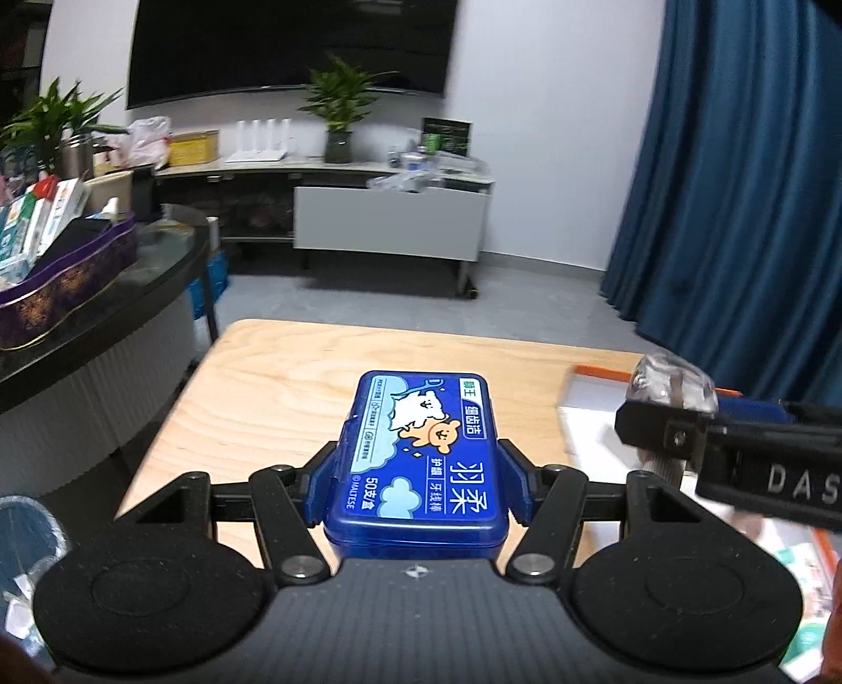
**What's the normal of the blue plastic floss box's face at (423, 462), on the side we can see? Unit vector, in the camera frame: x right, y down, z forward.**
(-0.01, -0.87, -0.50)

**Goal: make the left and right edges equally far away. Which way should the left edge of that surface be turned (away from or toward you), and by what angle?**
0°

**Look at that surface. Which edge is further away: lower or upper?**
upper

